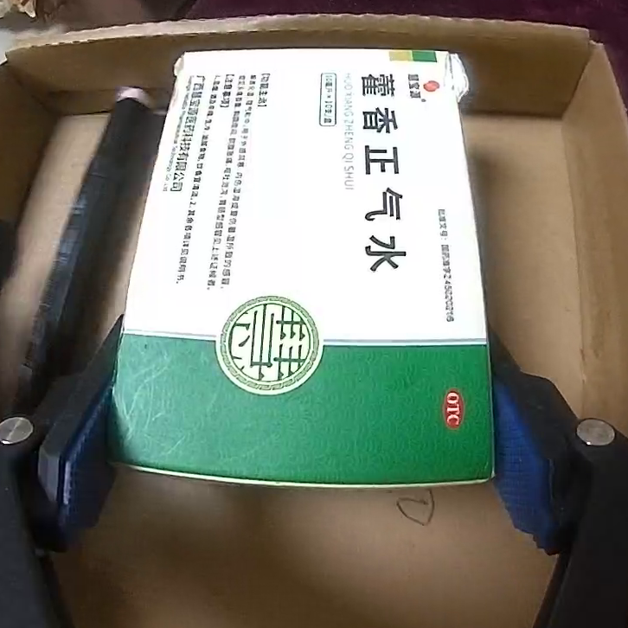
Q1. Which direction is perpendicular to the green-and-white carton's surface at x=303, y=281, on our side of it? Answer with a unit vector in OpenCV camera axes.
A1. [-0.08, -0.28, -0.96]

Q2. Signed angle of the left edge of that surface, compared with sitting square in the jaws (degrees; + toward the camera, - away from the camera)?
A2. -6

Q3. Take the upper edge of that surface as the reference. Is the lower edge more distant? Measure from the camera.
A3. No.

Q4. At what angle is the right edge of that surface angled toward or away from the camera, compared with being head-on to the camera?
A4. 6° toward the camera.

